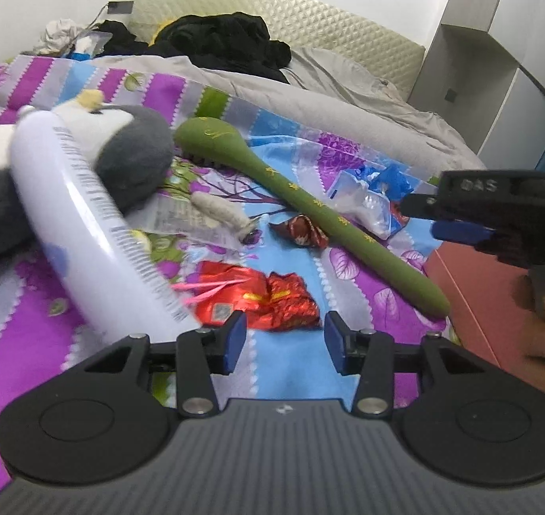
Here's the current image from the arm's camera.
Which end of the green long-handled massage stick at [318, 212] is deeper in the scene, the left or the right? left
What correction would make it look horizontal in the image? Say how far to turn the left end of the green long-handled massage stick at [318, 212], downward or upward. turn it 36 deg down
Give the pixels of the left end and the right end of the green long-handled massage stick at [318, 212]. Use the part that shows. [183, 119] and [447, 314]
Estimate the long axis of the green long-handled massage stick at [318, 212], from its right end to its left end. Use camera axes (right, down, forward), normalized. (-0.73, -0.61, 0.32)
